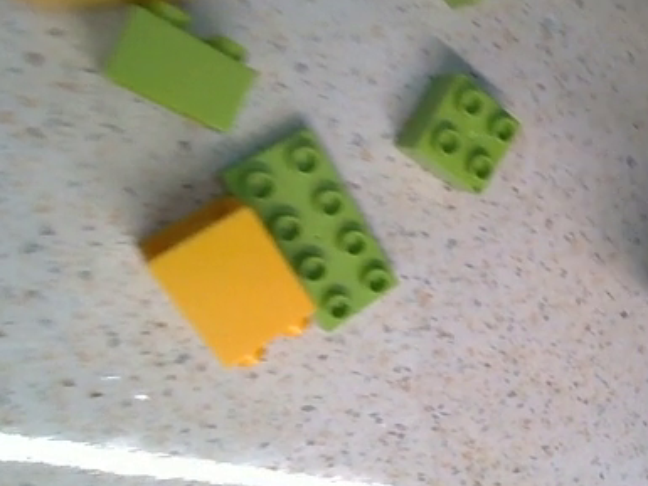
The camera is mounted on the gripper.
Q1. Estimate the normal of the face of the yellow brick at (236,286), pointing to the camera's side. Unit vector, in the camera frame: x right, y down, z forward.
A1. (0.27, 0.18, -0.95)

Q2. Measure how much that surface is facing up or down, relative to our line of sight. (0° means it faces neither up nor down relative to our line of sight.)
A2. Down by 14°

